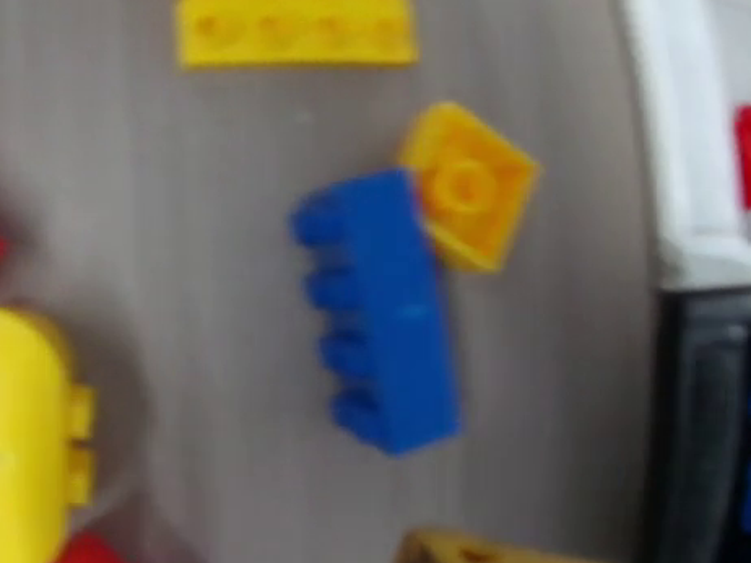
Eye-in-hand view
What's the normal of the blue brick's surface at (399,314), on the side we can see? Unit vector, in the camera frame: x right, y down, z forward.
x=0.35, y=0.02, z=-0.94
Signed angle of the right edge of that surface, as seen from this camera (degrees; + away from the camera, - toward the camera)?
23
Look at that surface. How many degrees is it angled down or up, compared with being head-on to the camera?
down by 4°
